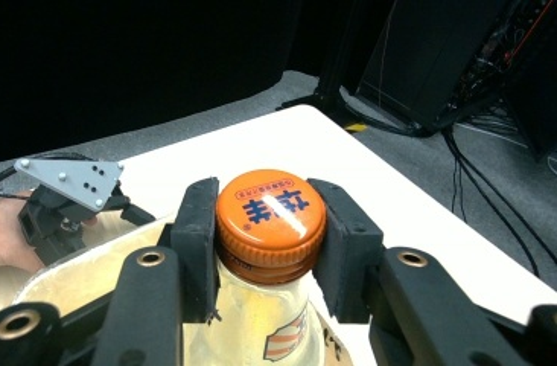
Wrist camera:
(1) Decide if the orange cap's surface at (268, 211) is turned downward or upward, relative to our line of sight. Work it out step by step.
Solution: Normal (right, down, forward): [0.10, -0.76, -0.65]
Result: Upward
